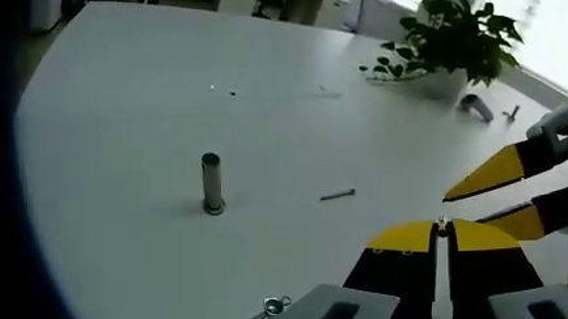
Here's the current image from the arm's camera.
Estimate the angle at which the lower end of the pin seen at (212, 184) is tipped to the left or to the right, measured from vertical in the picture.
7° to the right
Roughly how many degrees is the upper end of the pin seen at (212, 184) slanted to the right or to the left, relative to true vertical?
2° to the left
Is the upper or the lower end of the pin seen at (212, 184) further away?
The lower end
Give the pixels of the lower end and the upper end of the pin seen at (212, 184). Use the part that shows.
(217, 215) and (209, 153)
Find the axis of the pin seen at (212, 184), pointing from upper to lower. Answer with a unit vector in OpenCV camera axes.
[-0.12, 0.78, 0.62]
